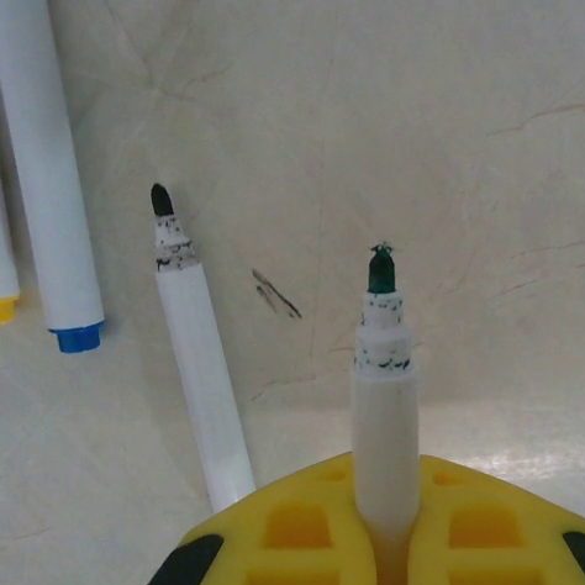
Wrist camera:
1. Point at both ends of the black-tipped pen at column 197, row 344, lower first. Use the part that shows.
column 238, row 503 and column 158, row 184
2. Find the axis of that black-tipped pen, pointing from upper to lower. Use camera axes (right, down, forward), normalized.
[0.19, 0.97, 0.17]
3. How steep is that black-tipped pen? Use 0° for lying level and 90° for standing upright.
1°
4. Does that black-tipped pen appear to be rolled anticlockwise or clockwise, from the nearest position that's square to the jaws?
anticlockwise
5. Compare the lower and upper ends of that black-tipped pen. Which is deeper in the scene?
lower
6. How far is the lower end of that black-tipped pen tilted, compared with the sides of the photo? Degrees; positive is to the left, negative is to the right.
-14
